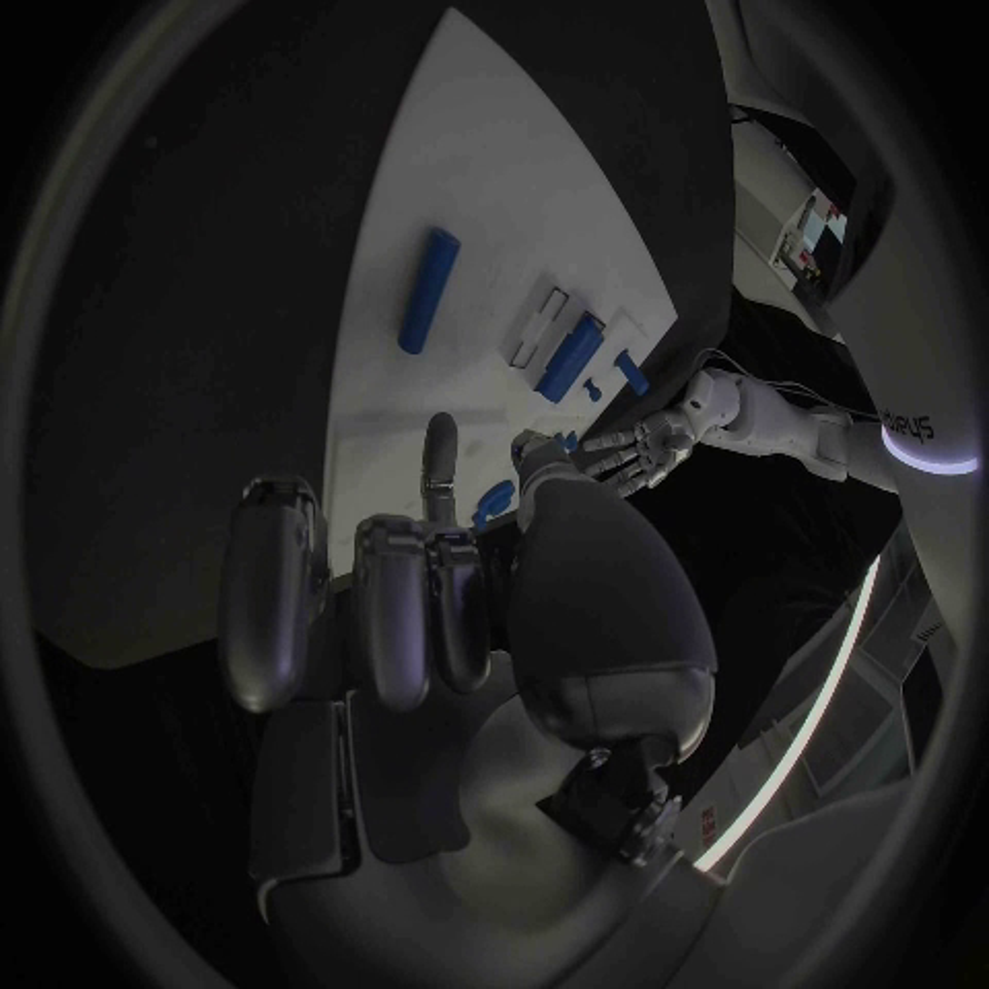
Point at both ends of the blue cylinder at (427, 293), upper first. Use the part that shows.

(448, 233) and (407, 352)

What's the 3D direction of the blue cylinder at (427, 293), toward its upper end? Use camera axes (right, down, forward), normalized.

[0.48, -0.65, -0.59]

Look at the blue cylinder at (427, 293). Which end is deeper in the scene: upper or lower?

Lower

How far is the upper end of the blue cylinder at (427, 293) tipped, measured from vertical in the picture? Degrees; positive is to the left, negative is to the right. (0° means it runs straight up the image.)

-19

